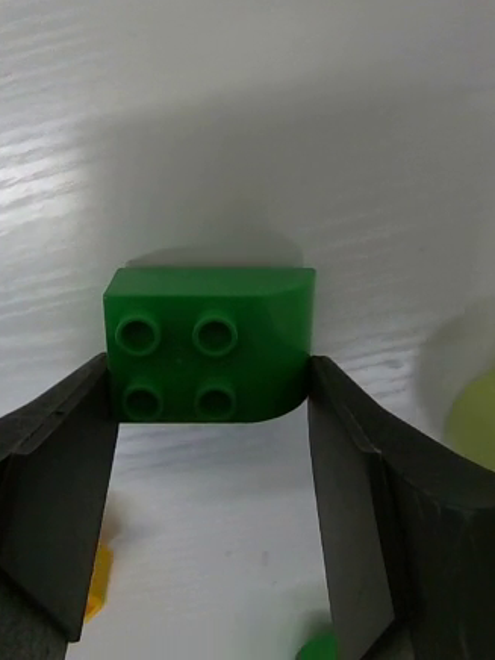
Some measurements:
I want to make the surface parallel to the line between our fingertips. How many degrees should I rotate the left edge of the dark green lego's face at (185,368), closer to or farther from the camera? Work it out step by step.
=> Normal (right, down, forward): x=0.00, y=0.37, z=-0.93
Line between the fingertips: x=1.00, y=0.00, z=0.01
Result: Turn it closer to the camera by 1°.
